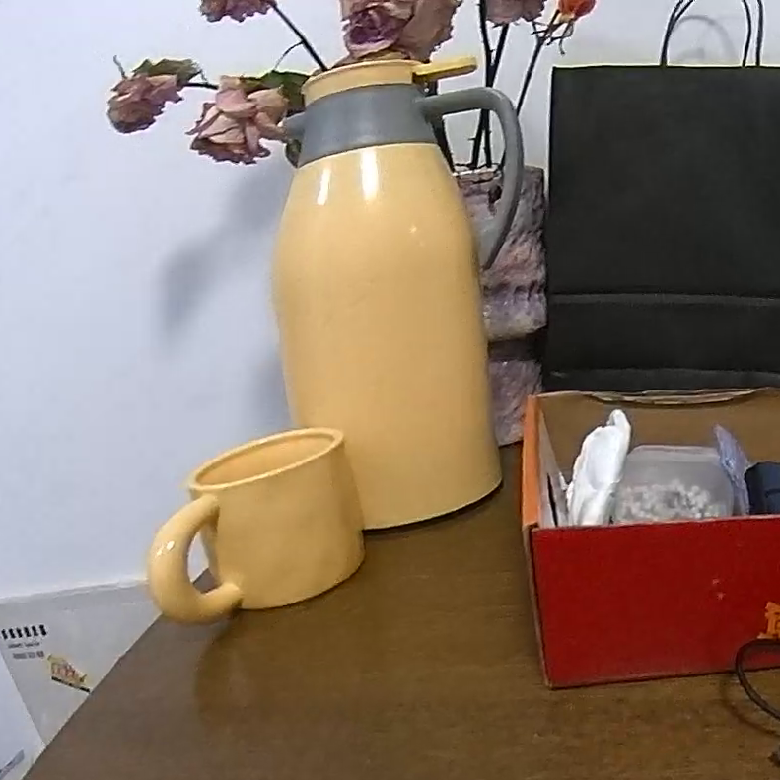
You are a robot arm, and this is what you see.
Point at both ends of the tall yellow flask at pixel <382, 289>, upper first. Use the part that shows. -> <358, 59> and <423, 522>
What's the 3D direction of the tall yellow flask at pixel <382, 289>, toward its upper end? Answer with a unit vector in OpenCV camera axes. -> x=-0.20, y=-0.98, z=-0.04
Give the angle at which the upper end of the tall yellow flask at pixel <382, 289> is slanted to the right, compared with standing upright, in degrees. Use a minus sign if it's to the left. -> -2
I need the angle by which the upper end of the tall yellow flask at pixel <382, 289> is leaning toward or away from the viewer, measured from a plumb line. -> away from the viewer by 8 deg
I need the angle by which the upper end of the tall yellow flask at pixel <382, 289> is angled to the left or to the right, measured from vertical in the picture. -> to the left by 8 deg
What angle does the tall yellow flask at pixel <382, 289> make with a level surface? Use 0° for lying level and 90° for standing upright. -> 82 deg
